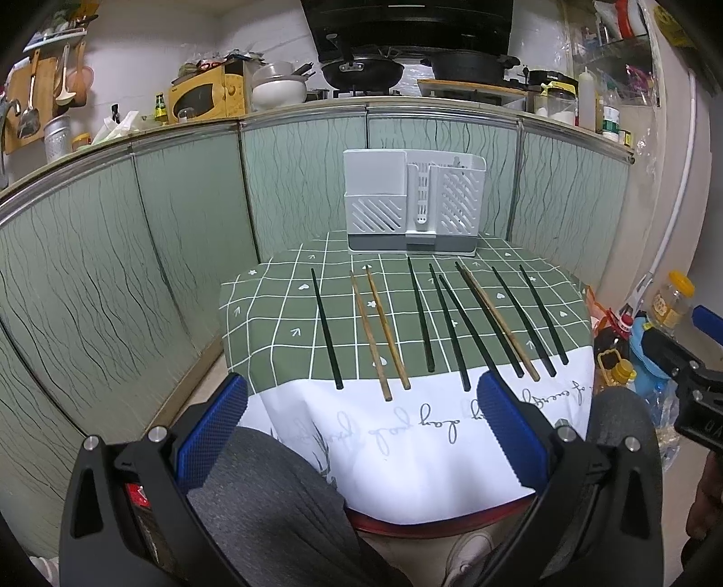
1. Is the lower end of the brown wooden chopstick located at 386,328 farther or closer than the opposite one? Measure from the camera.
Closer
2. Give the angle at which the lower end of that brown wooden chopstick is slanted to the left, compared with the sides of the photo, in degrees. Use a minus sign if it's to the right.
-18
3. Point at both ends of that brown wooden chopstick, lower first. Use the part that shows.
407,390 and 365,267
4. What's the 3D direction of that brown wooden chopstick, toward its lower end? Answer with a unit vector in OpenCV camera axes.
[0.15, 0.57, -0.81]
